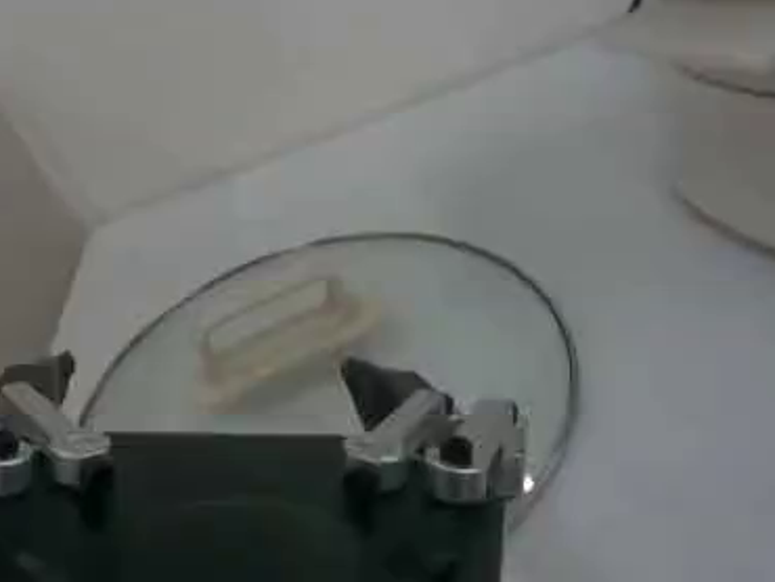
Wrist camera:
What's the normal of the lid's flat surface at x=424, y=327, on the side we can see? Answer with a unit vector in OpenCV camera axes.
(-0.22, -0.78, -0.58)
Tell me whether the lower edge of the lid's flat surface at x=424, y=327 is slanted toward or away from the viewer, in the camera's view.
toward the viewer
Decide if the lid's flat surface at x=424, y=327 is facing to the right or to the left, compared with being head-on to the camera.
to the left
